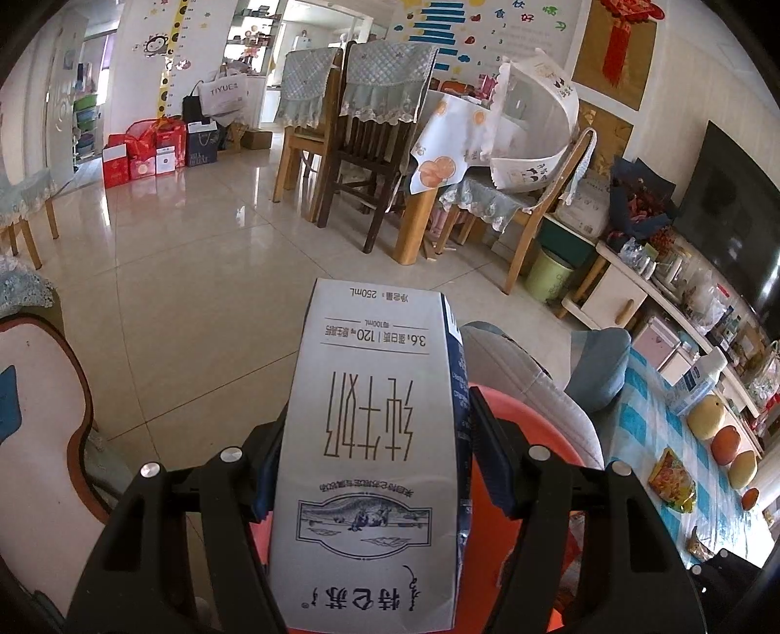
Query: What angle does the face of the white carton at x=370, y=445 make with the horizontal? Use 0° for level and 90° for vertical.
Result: 15 degrees
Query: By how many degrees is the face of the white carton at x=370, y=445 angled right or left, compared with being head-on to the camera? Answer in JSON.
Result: {"direction": "right", "degrees": 3}
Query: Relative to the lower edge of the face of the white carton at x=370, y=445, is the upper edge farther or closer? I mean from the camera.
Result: farther
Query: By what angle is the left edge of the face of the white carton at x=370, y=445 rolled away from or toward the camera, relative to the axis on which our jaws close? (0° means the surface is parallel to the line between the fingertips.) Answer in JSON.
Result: {"direction": "toward", "degrees": 5}
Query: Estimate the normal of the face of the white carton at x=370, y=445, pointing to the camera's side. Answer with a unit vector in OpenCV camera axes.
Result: (0.11, -0.59, -0.80)
